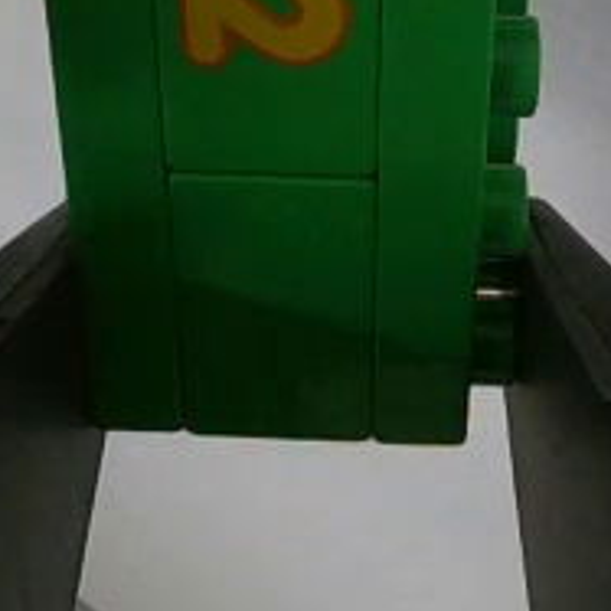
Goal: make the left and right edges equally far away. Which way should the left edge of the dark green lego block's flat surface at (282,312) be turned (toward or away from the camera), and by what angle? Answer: Turn it toward the camera by 7°
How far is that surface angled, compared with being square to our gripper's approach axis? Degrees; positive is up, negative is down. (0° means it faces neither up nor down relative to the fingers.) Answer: 21
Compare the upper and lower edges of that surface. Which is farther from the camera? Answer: Lower
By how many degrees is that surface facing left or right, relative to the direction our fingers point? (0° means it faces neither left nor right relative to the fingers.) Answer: Left by 3°
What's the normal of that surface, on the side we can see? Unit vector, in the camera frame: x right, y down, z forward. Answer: [-0.08, 0.63, -0.77]
